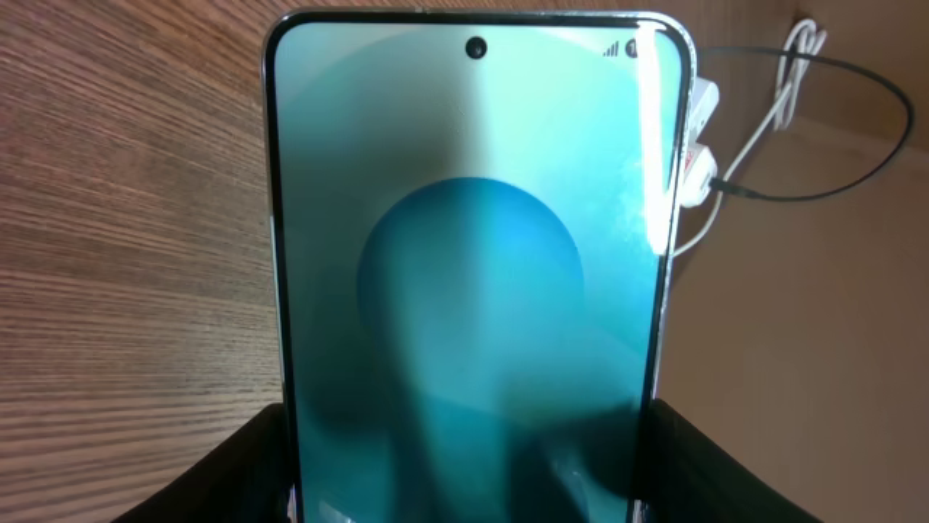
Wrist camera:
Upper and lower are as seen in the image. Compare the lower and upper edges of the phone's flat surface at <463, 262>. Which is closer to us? The upper edge.
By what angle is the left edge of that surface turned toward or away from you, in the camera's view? 3 deg toward me.
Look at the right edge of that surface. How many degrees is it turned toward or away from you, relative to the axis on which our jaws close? 3 deg away from me.
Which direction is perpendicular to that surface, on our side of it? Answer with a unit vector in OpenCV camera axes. x=0.05, y=0.21, z=-0.98
